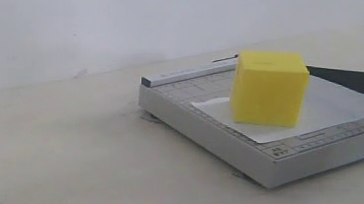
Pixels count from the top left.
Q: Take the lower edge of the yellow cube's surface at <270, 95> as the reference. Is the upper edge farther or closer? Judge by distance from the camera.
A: closer
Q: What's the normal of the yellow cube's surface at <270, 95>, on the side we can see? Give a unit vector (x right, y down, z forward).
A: (0.00, 0.40, -0.92)
